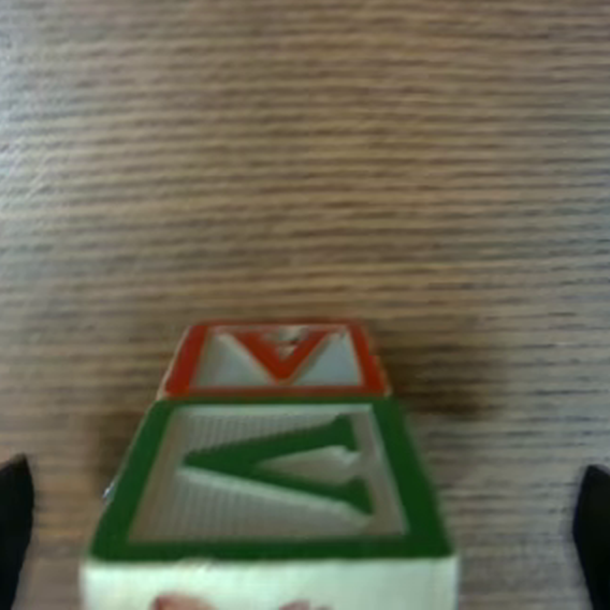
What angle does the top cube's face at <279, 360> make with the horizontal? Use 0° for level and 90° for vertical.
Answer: 89 degrees
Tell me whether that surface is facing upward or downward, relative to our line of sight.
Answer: upward
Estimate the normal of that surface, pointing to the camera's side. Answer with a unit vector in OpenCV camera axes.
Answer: (-0.03, -0.95, -0.31)
